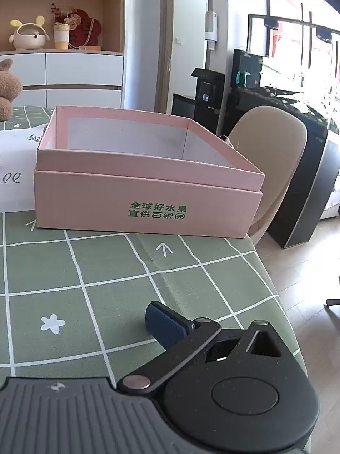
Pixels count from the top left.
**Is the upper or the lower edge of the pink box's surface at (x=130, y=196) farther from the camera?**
the lower edge

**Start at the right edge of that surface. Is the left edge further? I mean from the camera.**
no

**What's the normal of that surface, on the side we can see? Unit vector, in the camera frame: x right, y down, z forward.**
x=0.28, y=0.56, z=-0.78

